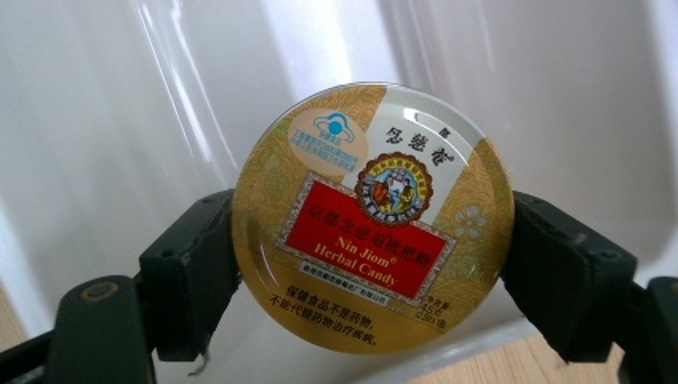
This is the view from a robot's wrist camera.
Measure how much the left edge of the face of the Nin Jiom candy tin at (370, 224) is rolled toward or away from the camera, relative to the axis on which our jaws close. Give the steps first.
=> Normal (right, down, forward): [0.02, 0.24, -0.97]
Line between the fingertips: [1.00, 0.01, 0.01]
Result: 1 degree toward the camera
